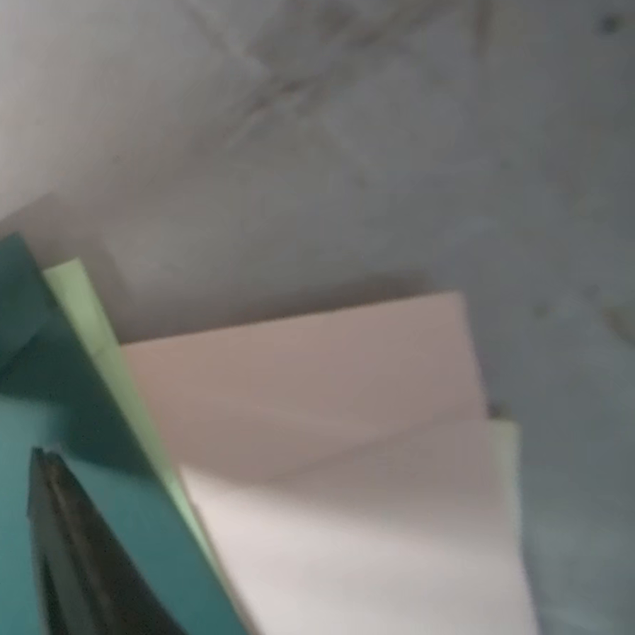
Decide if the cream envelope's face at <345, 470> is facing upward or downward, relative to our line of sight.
down
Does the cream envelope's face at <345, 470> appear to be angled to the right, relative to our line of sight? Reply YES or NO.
YES
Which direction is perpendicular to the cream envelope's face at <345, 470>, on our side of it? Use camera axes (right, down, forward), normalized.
x=0.22, y=0.45, z=-0.87
